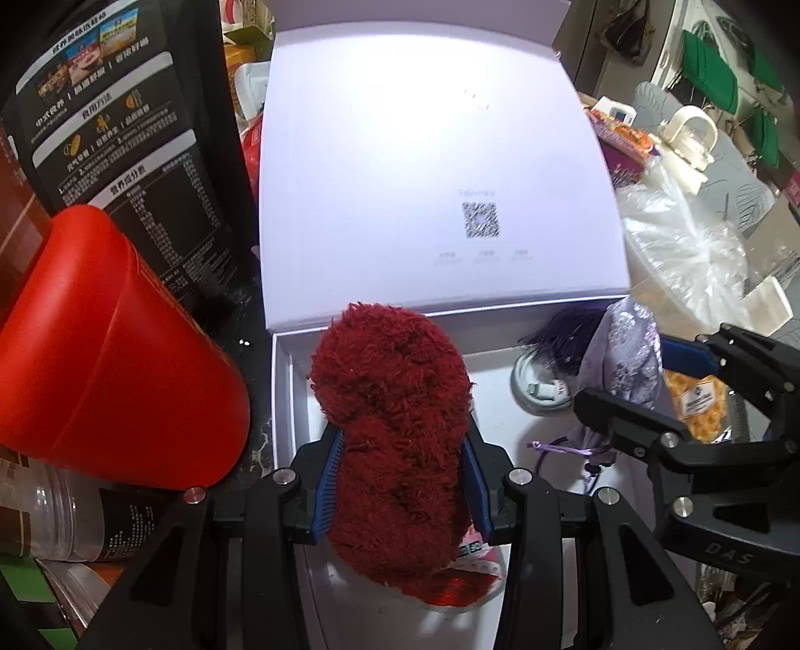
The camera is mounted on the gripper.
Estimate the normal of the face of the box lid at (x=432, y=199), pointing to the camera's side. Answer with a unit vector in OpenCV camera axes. [0.12, 0.02, -0.99]
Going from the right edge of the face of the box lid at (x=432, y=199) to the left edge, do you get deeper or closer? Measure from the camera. closer
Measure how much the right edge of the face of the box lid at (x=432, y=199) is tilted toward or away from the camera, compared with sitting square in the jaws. away by 6 degrees
